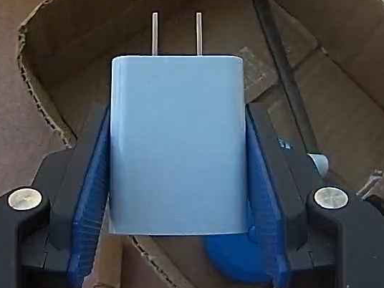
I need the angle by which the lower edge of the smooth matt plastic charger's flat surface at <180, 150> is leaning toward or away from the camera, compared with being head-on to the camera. 4 deg toward
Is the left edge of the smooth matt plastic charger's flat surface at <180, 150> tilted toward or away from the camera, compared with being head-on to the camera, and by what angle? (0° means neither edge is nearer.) 1 deg toward
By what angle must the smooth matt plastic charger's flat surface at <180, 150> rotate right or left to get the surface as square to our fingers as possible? 0 deg
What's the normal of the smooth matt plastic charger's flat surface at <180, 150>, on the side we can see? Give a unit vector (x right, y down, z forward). [0.04, -0.08, -1.00]
